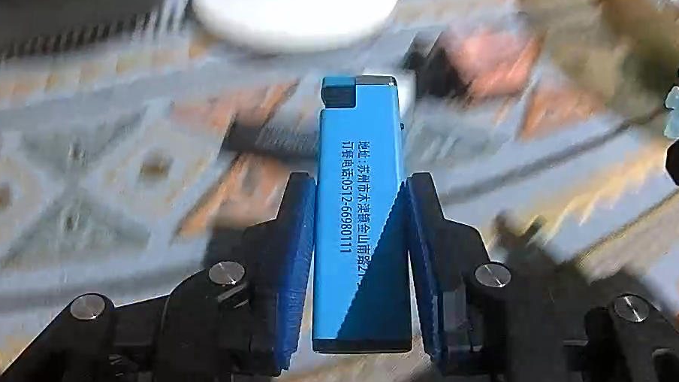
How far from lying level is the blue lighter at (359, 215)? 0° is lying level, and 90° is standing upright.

10 degrees

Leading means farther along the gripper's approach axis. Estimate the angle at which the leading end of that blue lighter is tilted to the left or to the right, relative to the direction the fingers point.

to the left by 2 degrees

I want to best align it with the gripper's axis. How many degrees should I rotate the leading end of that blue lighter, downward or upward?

turn it downward by 36 degrees

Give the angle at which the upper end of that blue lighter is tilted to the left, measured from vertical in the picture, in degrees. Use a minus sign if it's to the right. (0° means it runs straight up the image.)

2

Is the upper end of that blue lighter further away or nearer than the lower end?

further away

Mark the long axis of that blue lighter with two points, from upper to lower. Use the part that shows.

(353, 75) and (364, 353)

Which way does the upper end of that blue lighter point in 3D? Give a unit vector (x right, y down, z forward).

[-0.01, -0.92, 0.40]

